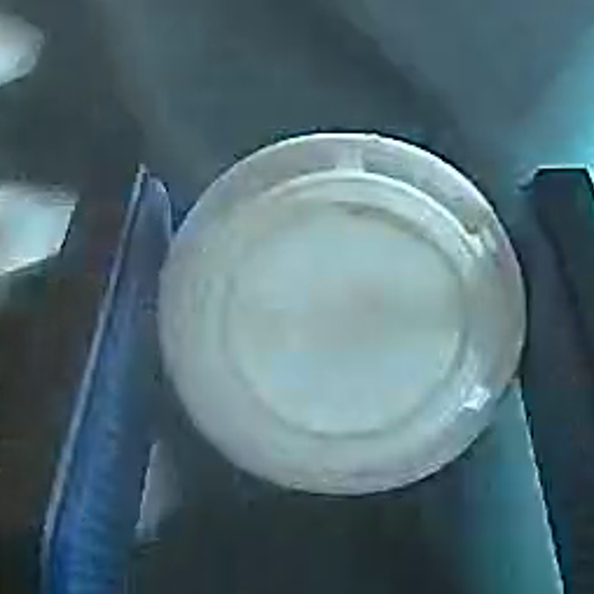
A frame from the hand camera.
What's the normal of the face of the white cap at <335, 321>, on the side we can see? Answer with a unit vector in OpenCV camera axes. [-0.10, -0.02, -1.00]
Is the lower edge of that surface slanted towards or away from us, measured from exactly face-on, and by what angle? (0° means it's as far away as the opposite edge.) 0°
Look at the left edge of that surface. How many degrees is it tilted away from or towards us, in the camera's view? 4° away from us
